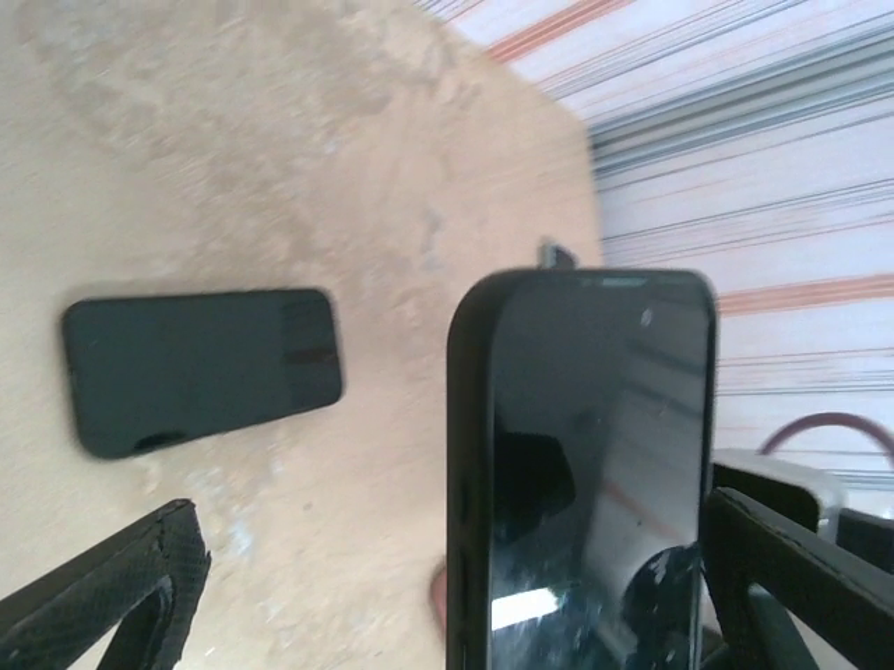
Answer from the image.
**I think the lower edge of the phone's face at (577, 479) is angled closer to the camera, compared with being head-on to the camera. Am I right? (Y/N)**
N

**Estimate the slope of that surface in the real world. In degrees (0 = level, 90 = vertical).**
25 deg

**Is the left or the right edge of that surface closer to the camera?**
Left

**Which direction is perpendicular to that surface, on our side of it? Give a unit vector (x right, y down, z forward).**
[0.49, 0.07, -0.87]

